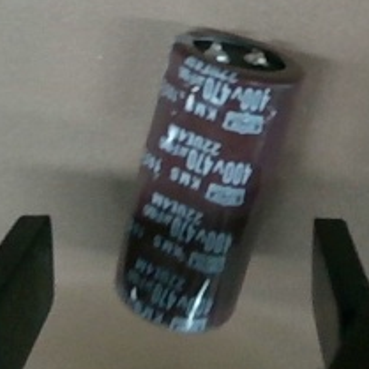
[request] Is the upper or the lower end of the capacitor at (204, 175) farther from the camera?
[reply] The lower end.
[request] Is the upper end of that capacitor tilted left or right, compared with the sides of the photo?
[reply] Right.
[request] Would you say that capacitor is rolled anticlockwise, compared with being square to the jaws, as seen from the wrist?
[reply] No.
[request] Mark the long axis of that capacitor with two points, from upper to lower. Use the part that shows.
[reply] (235, 35) and (169, 328)
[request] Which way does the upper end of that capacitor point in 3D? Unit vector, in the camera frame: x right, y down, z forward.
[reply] x=0.20, y=-0.89, z=-0.42
